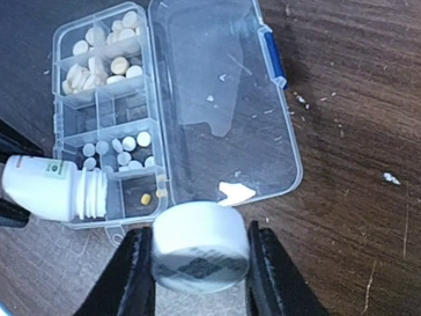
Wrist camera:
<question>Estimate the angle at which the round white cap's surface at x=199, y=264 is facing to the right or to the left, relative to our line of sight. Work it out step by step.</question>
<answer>Normal (right, down, forward): (0.08, 0.63, -0.77)
Result: 5 deg right</answer>
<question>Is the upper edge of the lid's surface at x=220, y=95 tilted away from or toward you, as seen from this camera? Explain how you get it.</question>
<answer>Normal (right, down, forward): (-0.28, -0.15, -0.95)
Result: away</answer>
